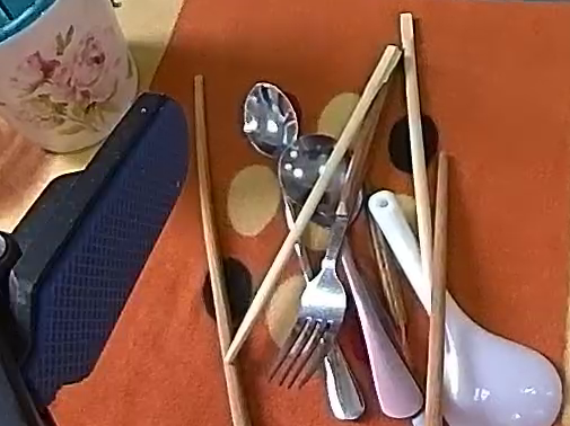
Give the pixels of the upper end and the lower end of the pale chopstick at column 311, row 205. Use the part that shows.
column 396, row 46 and column 225, row 363
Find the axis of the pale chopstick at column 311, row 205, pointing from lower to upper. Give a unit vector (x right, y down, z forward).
(0.47, -0.85, 0.23)
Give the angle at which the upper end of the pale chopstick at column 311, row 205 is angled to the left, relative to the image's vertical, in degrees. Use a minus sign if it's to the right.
-28
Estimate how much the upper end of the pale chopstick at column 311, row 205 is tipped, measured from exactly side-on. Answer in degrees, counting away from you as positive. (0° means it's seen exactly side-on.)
16
